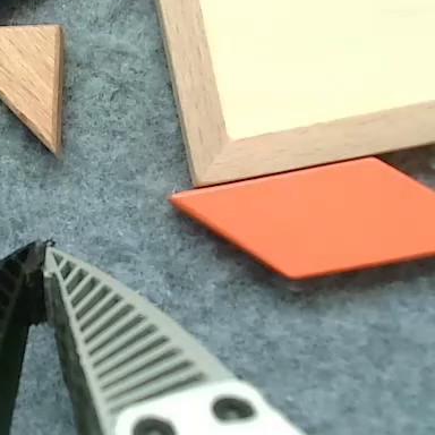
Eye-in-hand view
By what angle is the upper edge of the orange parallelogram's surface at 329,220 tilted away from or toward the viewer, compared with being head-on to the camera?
2° away.

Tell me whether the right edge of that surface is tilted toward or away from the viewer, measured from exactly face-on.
Away.

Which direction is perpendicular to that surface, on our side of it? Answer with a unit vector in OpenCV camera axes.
x=0.12, y=-0.03, z=-0.99

